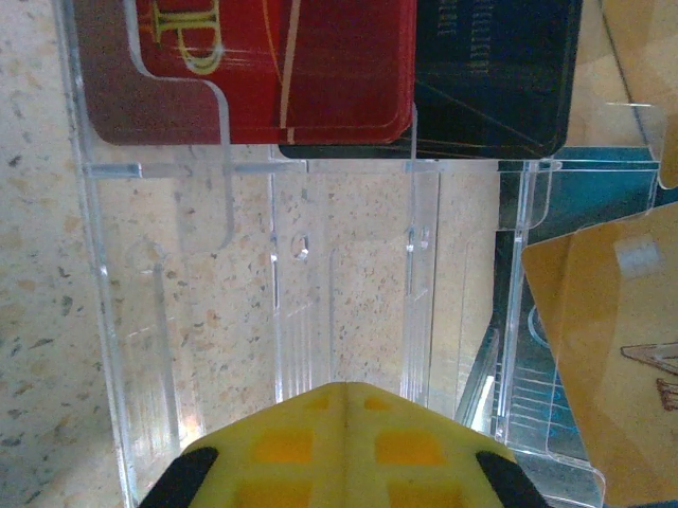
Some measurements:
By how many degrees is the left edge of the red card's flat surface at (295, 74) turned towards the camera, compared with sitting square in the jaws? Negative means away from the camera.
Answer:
-1
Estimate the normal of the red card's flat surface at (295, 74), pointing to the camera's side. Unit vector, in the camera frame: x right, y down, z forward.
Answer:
(-0.05, 0.26, -0.97)
